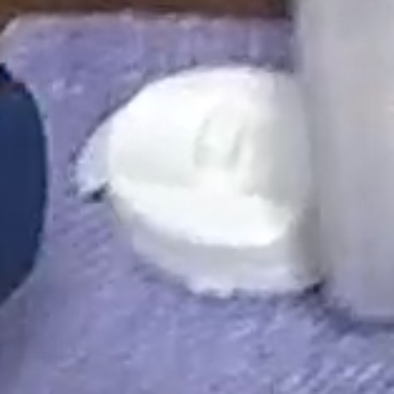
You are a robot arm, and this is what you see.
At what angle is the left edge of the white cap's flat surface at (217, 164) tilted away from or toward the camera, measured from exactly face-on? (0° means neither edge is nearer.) 7 degrees away from the camera
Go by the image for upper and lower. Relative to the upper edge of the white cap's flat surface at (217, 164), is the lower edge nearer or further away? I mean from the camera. nearer
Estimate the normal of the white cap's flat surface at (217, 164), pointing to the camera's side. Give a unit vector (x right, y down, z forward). [-0.10, -0.65, -0.75]
